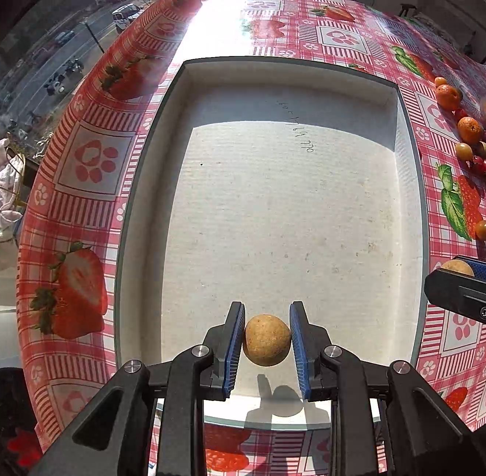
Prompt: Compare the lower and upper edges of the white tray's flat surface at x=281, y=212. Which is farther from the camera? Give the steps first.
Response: Normal (right, down, forward): x=-0.09, y=-0.16, z=-0.98
Result: Upper.

